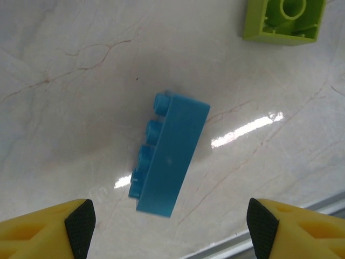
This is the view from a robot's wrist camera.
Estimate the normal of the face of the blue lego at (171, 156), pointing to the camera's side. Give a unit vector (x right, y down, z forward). x=0.13, y=0.26, z=-0.96
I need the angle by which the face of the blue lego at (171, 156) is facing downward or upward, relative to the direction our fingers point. 11 degrees upward
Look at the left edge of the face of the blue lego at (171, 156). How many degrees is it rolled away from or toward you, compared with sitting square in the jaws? 7 degrees toward me
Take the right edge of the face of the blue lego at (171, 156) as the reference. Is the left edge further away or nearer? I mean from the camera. Nearer
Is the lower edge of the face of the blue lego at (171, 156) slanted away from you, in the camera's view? Yes
